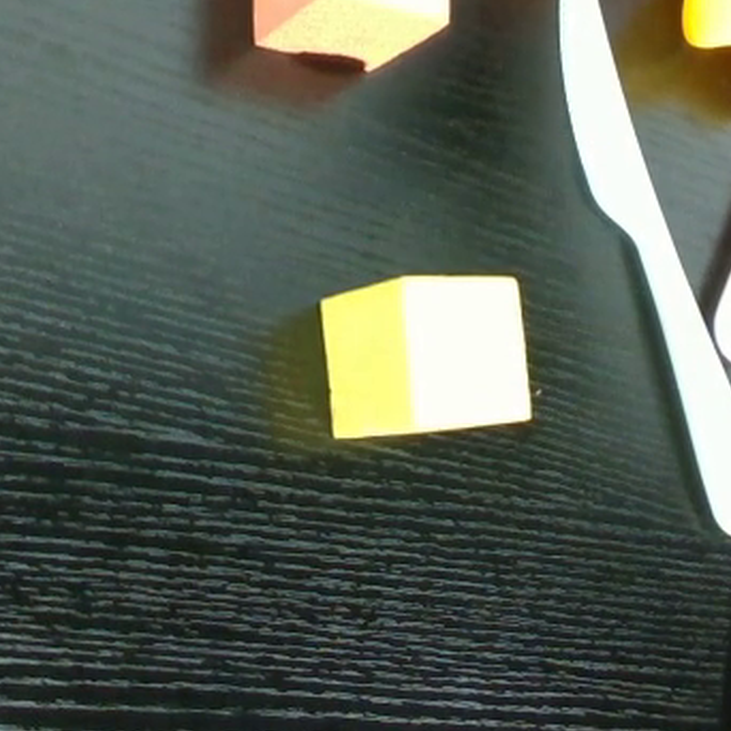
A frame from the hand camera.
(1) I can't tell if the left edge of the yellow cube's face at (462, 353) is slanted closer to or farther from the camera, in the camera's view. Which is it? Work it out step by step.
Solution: Normal (right, down, forward): [0.56, -0.08, -0.83]
Result: Closer
